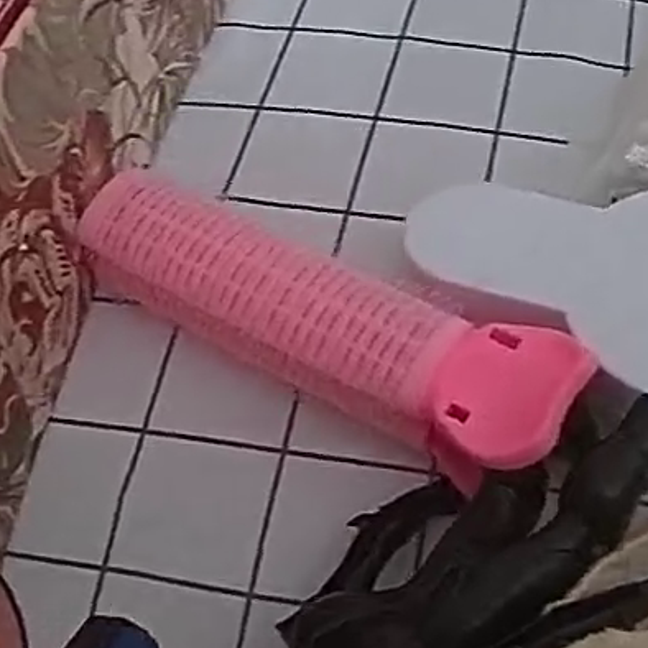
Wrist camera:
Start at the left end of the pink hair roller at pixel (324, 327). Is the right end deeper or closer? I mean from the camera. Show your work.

Ends: right (563, 444); left (88, 206)
Axis, left to right (right, down, forward): (0.82, 0.41, -0.40)
Result: Closer

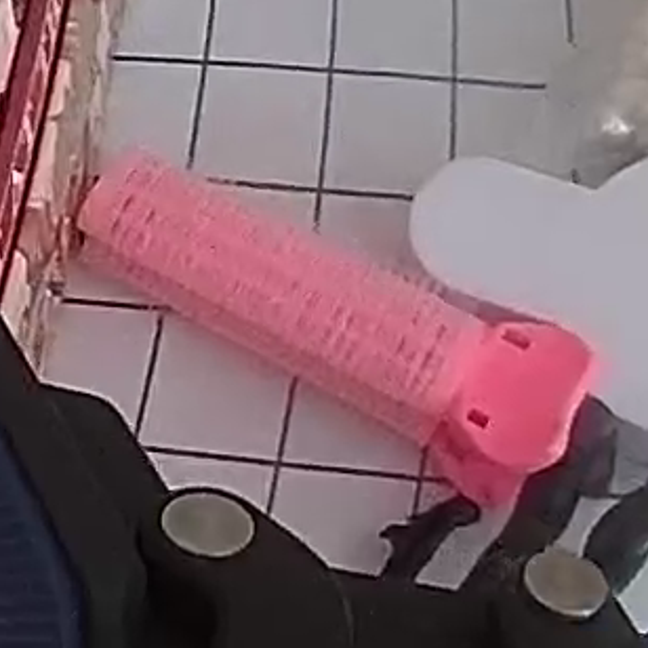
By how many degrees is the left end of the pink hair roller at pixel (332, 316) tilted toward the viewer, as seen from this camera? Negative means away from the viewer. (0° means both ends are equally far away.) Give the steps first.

Ends: left (89, 189); right (570, 440)
Axis, right to left (right, down, forward): (-0.88, -0.46, 0.10)
Result: -6

